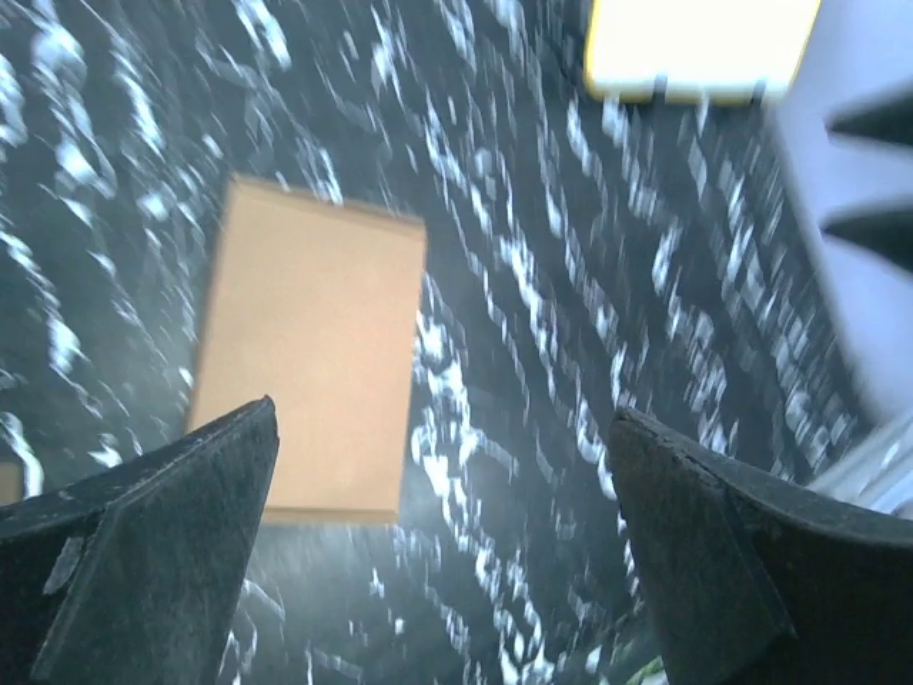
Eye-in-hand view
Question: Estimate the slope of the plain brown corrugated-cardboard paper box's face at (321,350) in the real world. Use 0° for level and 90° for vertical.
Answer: 0°

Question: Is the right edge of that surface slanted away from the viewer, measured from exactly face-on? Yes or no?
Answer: yes

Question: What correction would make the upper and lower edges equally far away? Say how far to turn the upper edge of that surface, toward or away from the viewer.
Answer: turn it 6° toward the viewer

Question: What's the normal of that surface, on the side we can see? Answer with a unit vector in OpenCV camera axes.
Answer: (0.44, -0.12, -0.89)

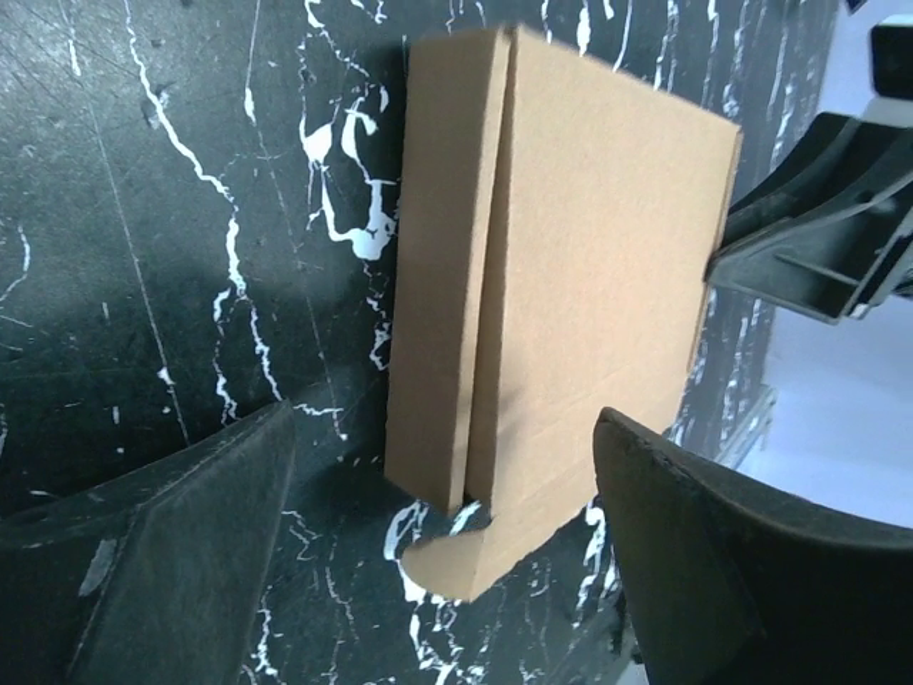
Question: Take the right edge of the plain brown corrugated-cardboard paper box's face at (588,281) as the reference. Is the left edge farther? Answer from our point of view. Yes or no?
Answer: no

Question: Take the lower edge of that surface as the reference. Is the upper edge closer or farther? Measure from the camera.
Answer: closer

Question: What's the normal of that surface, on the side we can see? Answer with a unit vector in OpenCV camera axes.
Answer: (0.78, 0.19, -0.60)

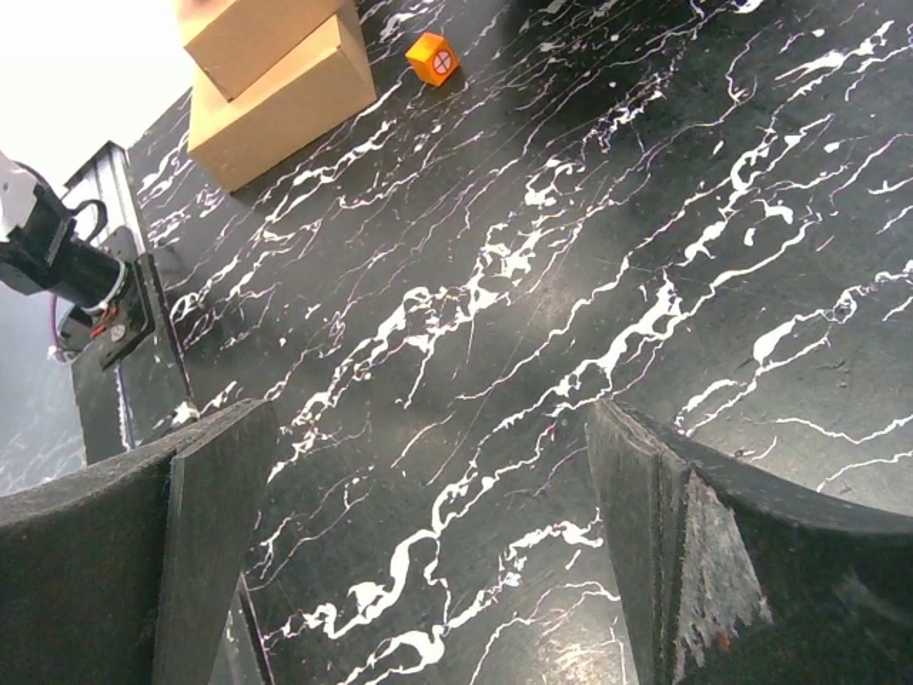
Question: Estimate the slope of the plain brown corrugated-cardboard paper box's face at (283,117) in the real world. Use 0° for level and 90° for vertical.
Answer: 90°

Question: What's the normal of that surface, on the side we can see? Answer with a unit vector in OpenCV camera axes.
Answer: (0.21, 0.82, -0.54)

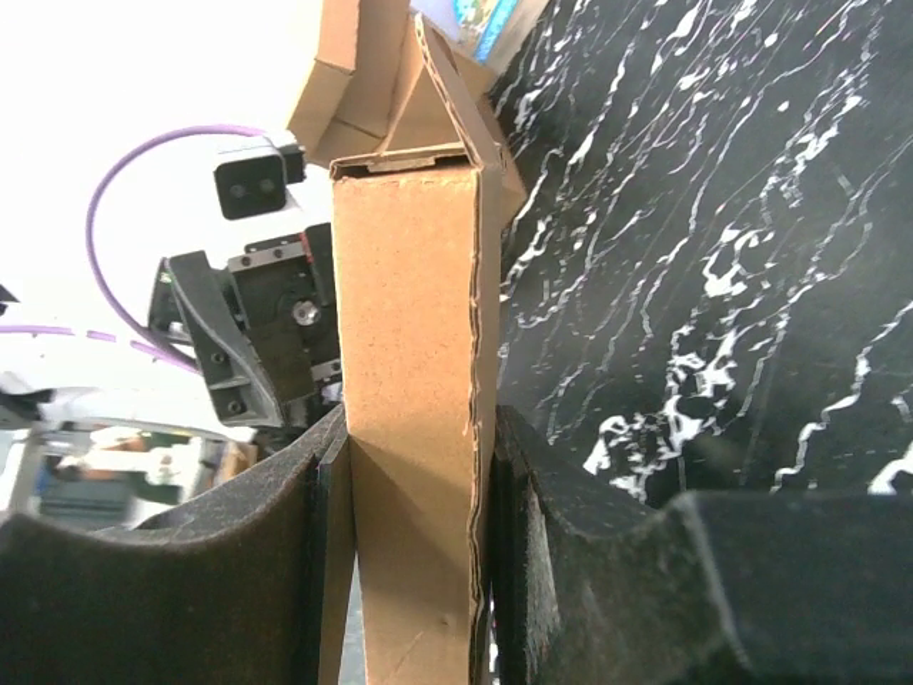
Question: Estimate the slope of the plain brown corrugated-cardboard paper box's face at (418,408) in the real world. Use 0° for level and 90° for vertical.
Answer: 56°

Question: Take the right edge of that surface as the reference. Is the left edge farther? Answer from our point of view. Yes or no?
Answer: yes

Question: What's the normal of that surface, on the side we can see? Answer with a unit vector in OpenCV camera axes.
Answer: (-0.20, 0.30, -0.93)

